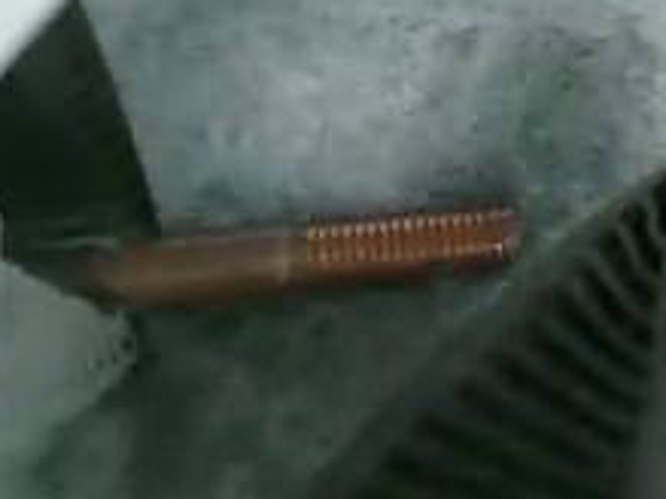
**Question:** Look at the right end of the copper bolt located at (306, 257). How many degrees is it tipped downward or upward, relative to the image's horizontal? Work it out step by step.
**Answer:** Ends: right (519, 232); left (68, 285)
Result: upward by 7 deg

